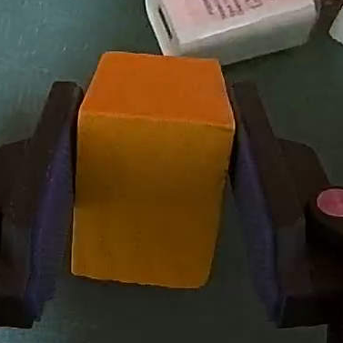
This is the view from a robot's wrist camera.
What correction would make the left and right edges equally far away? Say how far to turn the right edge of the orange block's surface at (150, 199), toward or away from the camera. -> Turn it 5° away from the camera.
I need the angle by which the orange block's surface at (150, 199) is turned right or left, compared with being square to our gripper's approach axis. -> 4° left.
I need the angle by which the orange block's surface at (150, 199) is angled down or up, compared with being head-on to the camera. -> 33° down.
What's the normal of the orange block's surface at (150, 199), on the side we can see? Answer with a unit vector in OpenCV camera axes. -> [-0.04, 0.50, -0.86]
